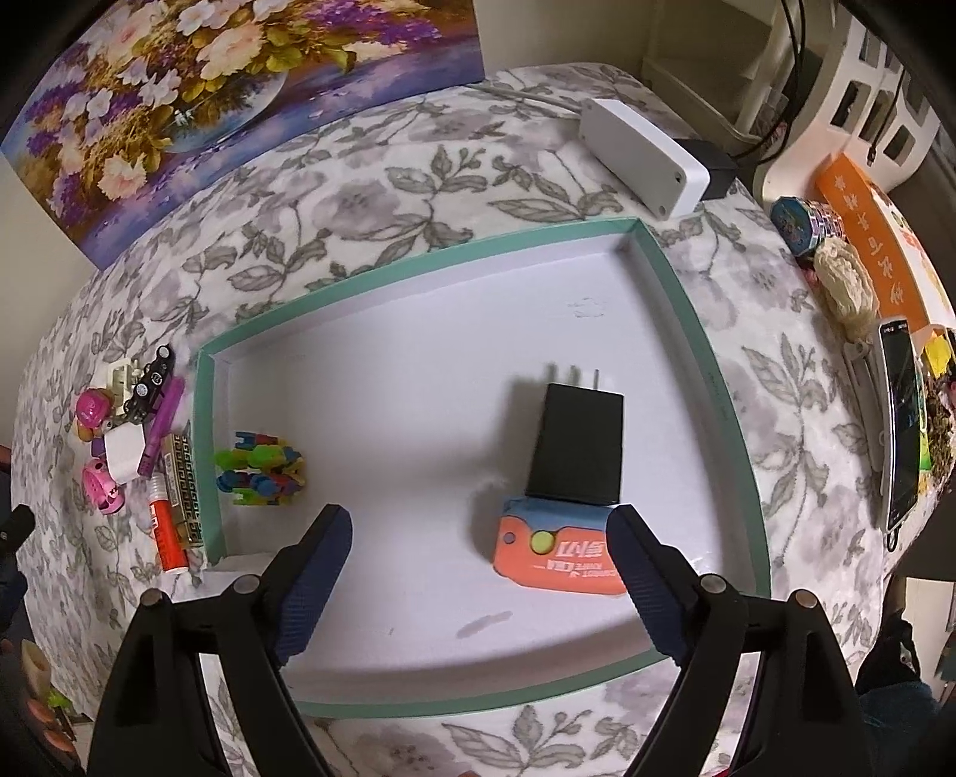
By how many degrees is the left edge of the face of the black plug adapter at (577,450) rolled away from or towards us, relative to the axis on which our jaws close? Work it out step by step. Normal (right, down, forward): (-0.05, -0.38, -0.92)
Line between the fingertips: (1.00, 0.00, 0.01)
Result: 3° away
